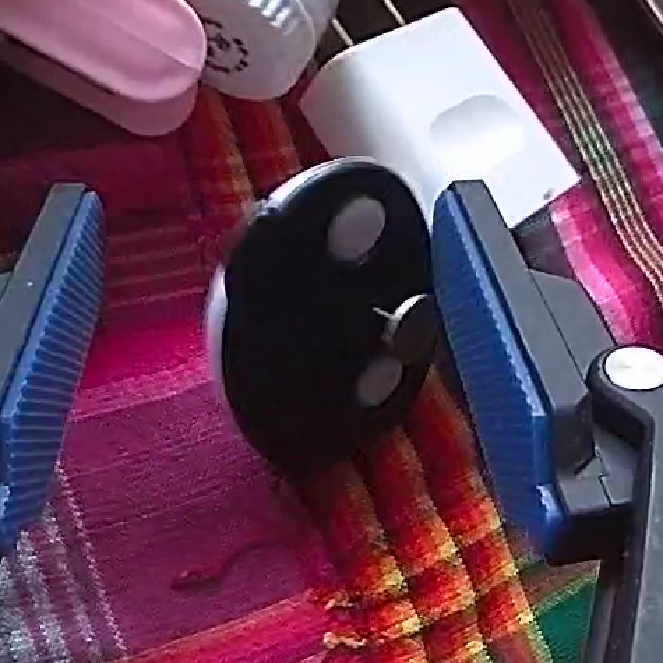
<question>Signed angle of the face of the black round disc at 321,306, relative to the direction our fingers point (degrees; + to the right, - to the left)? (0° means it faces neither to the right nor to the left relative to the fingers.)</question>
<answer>14</answer>
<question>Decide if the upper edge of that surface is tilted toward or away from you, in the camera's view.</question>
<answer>toward</answer>
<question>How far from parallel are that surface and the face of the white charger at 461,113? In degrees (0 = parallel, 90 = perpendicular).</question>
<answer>27 degrees</answer>
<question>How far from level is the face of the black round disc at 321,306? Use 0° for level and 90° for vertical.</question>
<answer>27 degrees</answer>
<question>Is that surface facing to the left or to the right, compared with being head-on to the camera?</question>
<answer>right</answer>
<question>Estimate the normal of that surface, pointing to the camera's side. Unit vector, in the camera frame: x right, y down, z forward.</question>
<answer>(0.32, 0.24, -0.92)</answer>
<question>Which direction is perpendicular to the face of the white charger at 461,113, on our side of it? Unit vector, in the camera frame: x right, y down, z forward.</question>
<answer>(0.35, -0.22, -0.91)</answer>
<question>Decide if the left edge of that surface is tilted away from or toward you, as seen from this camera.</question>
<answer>toward</answer>
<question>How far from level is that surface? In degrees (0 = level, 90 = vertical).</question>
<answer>2 degrees</answer>
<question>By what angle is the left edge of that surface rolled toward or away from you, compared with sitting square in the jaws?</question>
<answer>16 degrees toward</answer>
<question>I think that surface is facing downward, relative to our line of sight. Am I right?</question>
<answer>no</answer>
